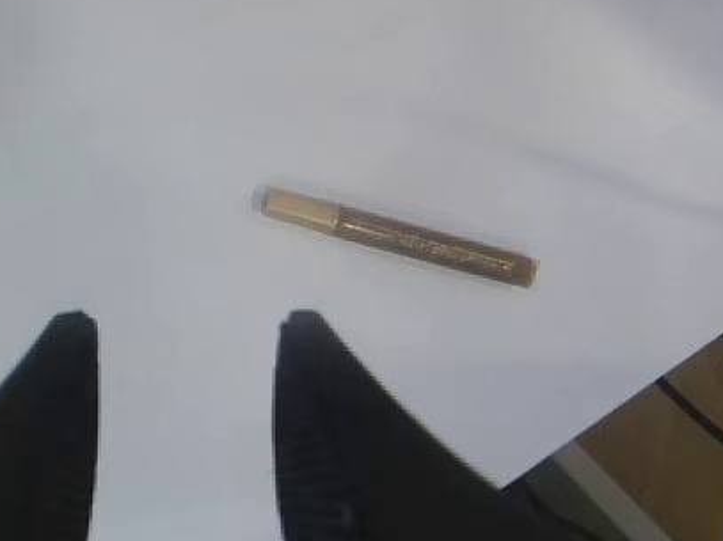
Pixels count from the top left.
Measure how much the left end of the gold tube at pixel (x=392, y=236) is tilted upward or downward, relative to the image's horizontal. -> upward by 15°
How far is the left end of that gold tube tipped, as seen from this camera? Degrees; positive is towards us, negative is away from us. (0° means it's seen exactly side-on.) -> 22
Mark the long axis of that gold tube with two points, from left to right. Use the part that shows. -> (x=261, y=200) and (x=535, y=275)
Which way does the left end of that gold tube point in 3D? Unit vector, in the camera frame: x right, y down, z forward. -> (-0.91, -0.23, -0.34)
